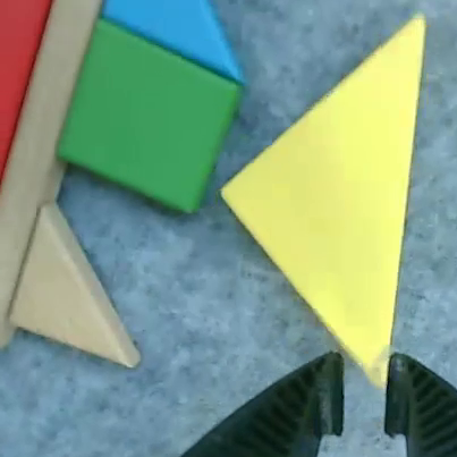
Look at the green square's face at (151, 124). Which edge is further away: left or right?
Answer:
Left
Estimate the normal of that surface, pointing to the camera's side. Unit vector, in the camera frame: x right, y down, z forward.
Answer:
[-0.23, 0.16, -0.96]
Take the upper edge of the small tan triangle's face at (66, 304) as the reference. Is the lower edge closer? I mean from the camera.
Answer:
No
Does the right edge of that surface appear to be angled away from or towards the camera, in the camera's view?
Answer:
Towards
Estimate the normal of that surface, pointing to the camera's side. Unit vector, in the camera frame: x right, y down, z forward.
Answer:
[-0.20, 0.15, -0.97]
